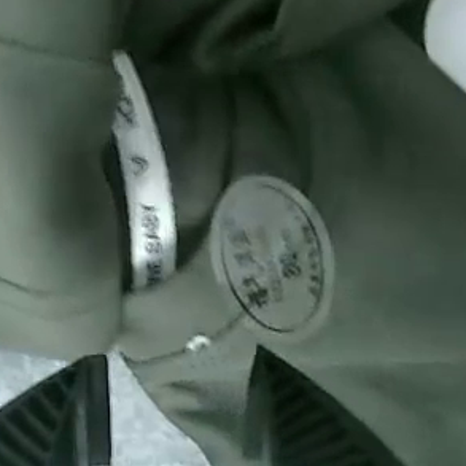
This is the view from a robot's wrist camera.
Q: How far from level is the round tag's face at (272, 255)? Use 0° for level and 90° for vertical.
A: 2°
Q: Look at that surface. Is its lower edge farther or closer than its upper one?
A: farther
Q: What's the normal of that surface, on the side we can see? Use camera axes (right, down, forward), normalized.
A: [-0.02, 0.13, -0.99]
